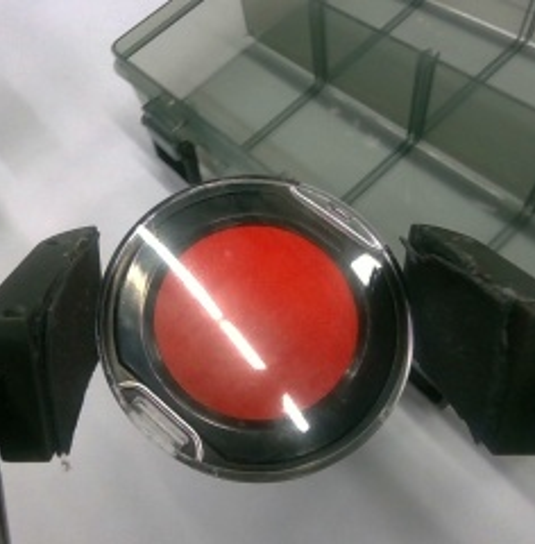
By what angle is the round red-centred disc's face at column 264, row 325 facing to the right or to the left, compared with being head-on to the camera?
3 degrees to the right
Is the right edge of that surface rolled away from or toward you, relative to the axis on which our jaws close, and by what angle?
3 degrees toward me
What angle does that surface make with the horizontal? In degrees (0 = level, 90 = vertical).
13 degrees
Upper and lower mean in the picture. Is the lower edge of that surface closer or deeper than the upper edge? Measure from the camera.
closer
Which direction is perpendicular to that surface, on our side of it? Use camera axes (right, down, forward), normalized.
x=0.05, y=-0.36, z=-0.93
